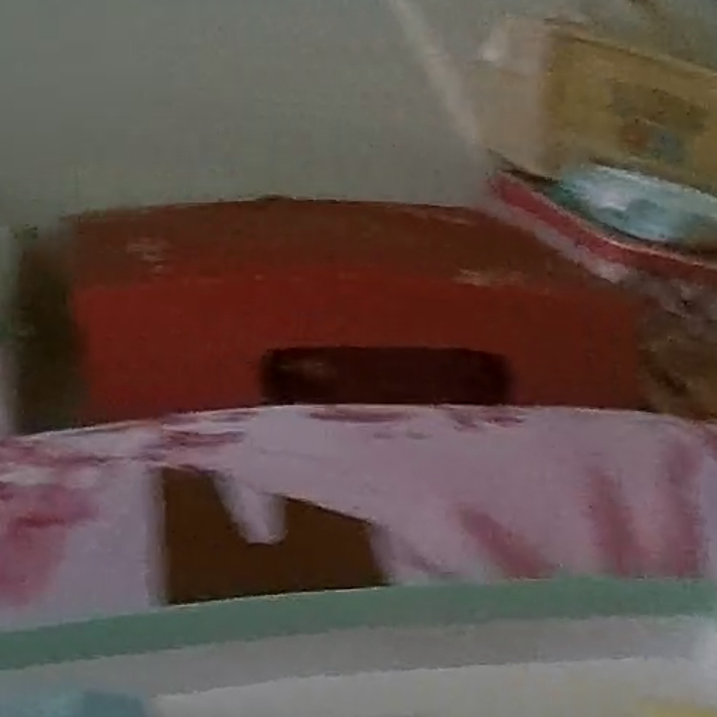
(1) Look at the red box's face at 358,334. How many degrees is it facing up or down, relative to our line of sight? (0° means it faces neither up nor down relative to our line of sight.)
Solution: Up by 2 degrees.
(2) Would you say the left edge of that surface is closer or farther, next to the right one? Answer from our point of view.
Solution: Closer.
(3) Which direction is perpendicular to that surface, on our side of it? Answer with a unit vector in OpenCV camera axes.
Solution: x=0.29, y=0.00, z=-0.96
